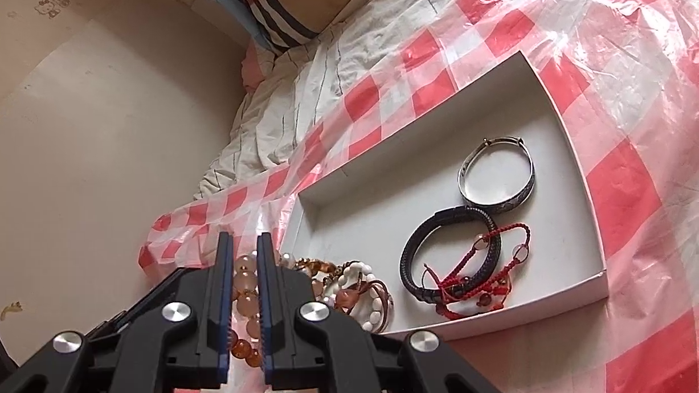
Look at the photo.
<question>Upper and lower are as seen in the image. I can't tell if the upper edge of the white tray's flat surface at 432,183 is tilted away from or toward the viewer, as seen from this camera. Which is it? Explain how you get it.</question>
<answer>Normal (right, down, forward): [-0.70, -0.48, -0.53]
Result: Away.</answer>
